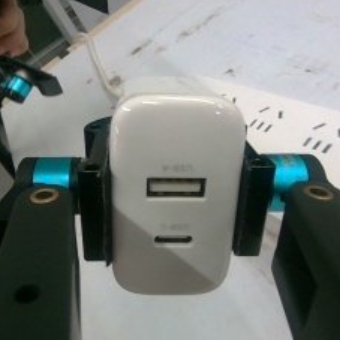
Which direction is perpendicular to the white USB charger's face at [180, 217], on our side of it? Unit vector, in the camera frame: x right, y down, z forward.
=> (0.08, 0.31, -0.95)
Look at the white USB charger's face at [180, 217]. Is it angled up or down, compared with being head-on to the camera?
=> down
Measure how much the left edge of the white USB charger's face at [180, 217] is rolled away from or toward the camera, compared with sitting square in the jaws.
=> away from the camera by 2°
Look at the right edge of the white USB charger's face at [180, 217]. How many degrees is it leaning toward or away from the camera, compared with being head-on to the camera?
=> away from the camera by 7°
